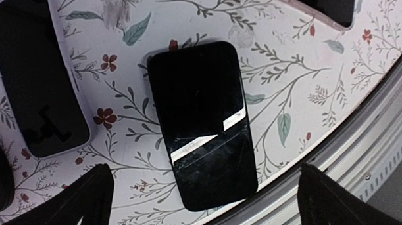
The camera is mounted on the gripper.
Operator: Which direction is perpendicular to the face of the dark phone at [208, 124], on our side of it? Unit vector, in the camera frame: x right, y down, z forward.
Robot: [0.15, 0.22, -0.96]
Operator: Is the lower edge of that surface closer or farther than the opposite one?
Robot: Farther
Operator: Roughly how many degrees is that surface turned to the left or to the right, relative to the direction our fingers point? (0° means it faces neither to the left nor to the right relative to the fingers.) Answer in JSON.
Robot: {"direction": "right", "degrees": 11}
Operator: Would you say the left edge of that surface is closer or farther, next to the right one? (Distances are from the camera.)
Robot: Closer
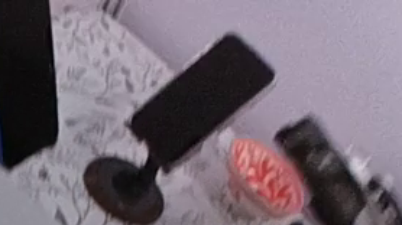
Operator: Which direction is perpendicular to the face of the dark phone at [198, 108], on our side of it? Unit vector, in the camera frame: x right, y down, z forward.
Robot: [-0.30, -0.42, -0.86]
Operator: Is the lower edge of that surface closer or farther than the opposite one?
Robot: Closer
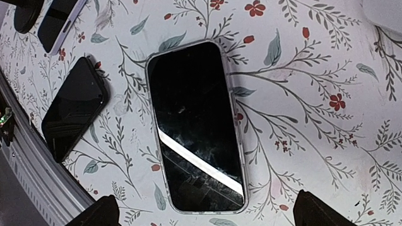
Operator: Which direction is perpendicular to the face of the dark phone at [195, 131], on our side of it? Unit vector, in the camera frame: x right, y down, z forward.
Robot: [-0.32, 0.06, -0.95]
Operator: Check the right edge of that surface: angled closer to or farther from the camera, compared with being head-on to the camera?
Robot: Closer
